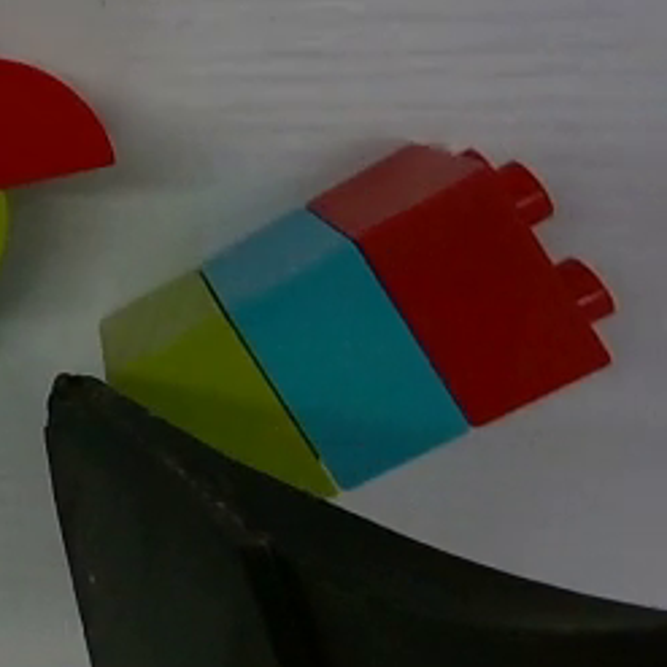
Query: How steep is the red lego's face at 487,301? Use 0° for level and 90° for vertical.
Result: 4 deg
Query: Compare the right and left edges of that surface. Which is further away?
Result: right
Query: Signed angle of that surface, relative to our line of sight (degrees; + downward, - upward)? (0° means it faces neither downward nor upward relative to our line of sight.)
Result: 10
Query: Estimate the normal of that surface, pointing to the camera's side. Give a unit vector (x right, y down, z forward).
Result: x=0.24, y=0.19, z=-0.95
